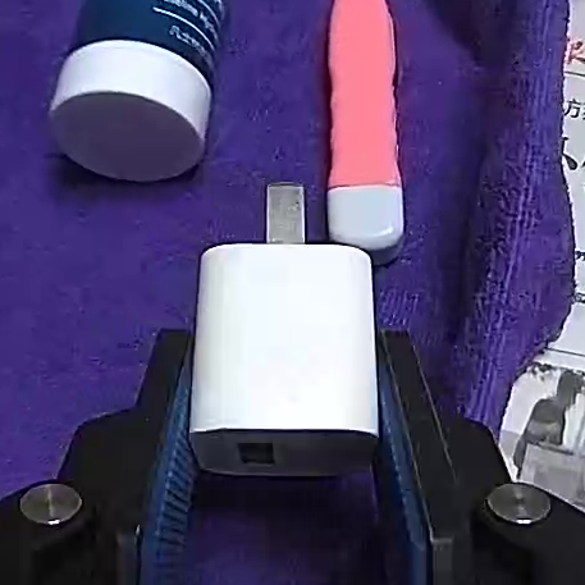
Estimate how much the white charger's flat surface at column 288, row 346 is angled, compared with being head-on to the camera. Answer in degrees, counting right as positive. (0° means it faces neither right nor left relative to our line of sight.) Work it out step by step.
Normal (right, down, forward): (0.06, -0.41, -0.91)
Result: 4
